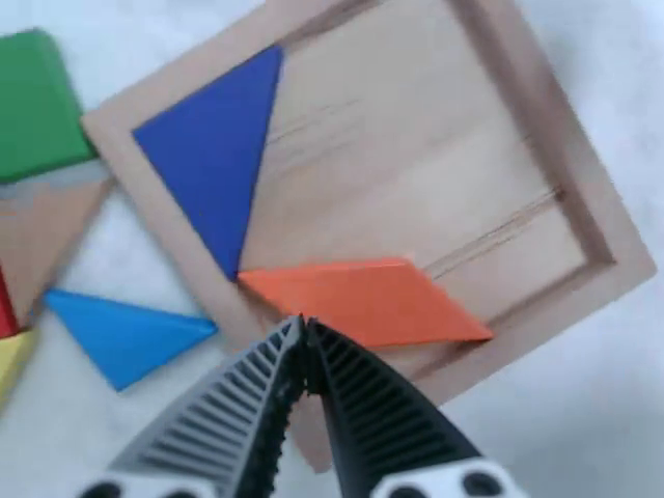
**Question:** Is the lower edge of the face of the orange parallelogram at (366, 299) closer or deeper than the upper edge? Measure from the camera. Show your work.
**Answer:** Normal (right, down, forward): x=0.09, y=0.09, z=-0.99
Result: Deeper.

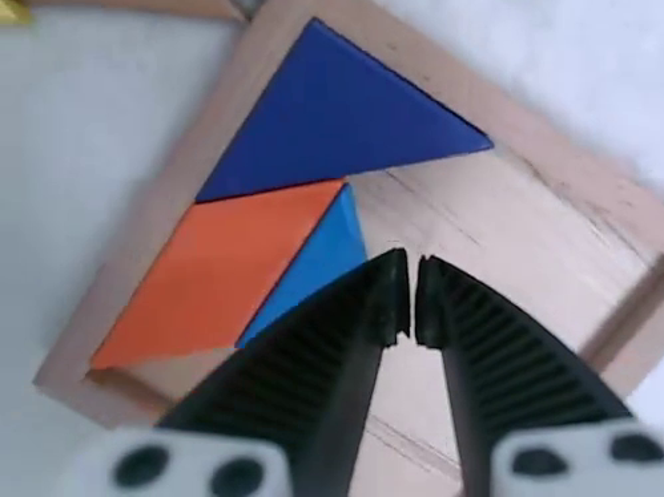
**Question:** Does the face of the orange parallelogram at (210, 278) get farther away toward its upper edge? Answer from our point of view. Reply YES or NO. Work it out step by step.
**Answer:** Normal (right, down, forward): x=-0.13, y=0.40, z=-0.91
Result: NO

